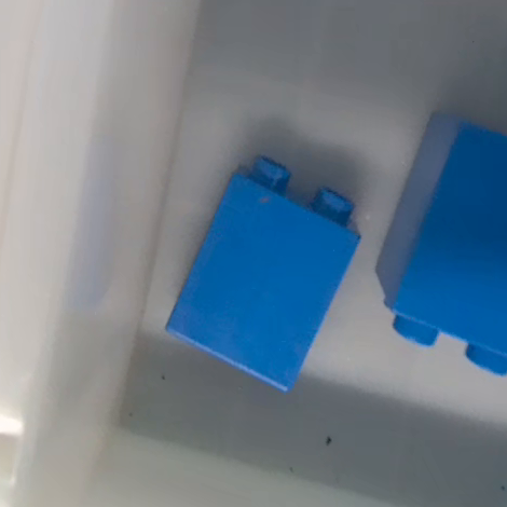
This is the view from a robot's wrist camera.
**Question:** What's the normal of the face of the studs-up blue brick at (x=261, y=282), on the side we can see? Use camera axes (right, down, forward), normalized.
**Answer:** [-0.07, 0.20, -0.98]

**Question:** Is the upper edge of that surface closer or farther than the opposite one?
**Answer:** closer

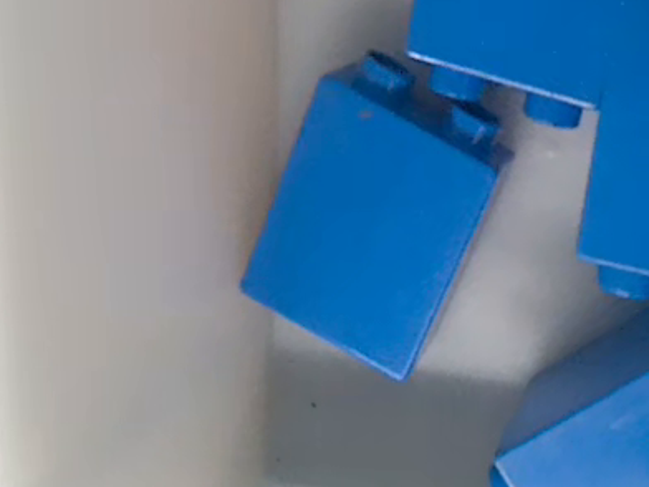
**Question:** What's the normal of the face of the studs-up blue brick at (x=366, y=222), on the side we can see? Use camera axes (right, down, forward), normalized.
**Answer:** [-0.37, 0.22, -0.90]

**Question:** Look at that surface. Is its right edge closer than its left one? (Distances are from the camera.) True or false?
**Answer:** true

